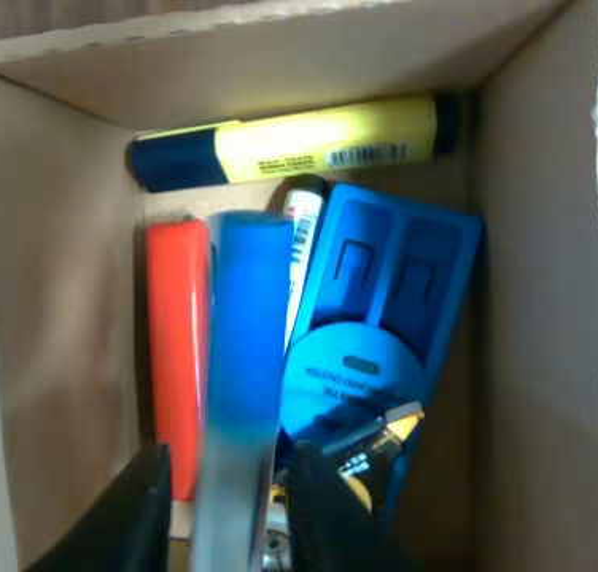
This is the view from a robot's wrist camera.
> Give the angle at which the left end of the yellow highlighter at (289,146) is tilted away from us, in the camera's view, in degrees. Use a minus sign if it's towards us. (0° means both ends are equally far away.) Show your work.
Ends: left (131,167); right (460,123)
Axis, right to left (right, down, forward): x=-0.99, y=0.07, z=0.11
Result: 6
